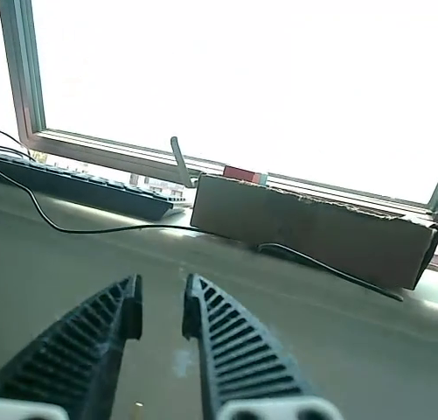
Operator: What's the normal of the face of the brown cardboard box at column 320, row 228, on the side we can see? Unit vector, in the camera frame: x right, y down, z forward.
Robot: (-0.33, 0.17, -0.93)
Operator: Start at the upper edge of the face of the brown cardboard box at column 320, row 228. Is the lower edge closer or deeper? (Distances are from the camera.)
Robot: deeper
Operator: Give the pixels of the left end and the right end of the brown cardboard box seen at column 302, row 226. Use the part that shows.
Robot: column 194, row 197 and column 431, row 262
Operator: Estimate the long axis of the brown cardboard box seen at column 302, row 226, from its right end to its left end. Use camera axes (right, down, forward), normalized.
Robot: (-0.92, -0.26, 0.28)
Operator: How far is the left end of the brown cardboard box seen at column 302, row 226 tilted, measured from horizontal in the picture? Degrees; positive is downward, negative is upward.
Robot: -15
